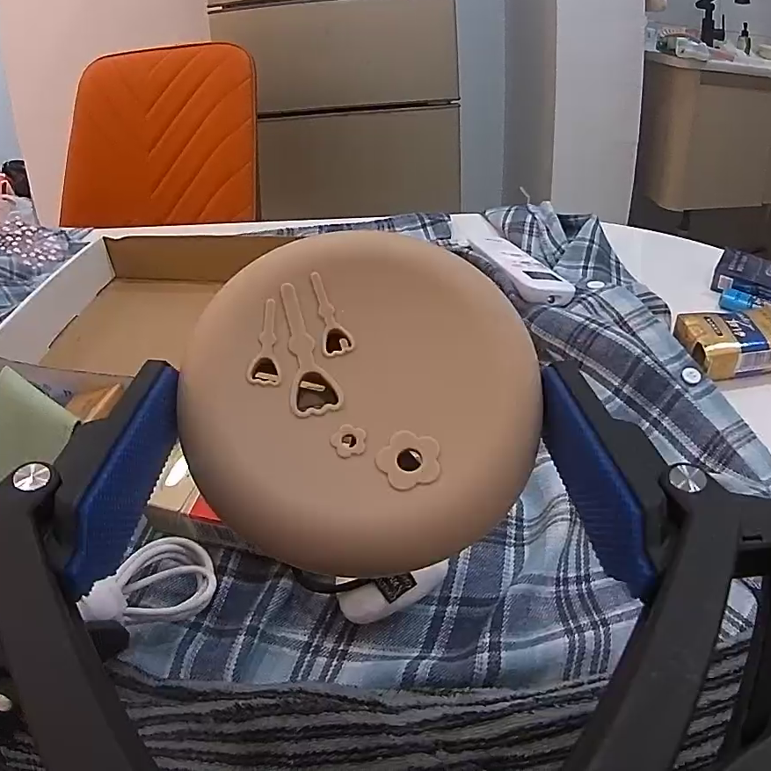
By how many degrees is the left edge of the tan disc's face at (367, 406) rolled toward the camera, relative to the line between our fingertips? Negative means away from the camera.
-2
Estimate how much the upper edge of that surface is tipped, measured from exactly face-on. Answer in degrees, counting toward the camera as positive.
-14
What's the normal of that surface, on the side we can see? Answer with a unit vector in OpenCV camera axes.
[0.02, -0.28, -0.96]
